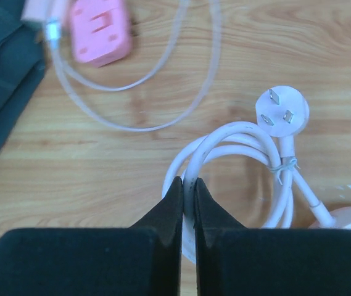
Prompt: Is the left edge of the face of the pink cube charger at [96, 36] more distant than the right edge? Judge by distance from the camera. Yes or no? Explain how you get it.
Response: Normal (right, down, forward): [-0.38, -0.04, -0.93]
Result: yes

